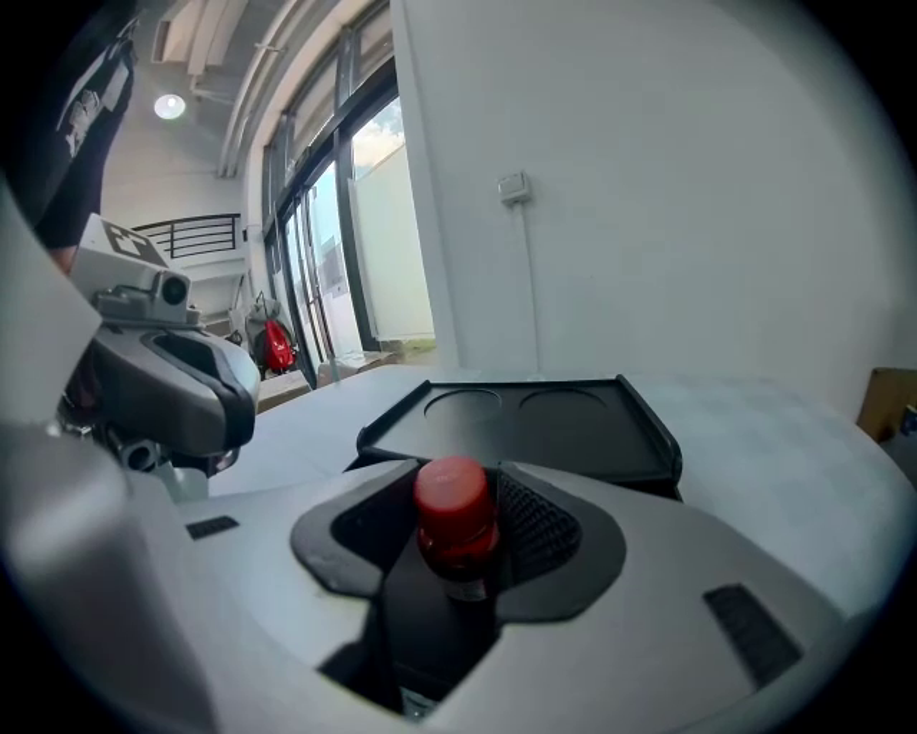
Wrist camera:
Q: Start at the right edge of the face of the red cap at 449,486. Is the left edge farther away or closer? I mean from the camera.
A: Farther away
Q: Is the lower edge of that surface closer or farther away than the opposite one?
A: Closer
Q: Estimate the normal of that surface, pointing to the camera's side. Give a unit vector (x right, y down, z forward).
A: x=-0.16, y=-0.84, z=-0.51
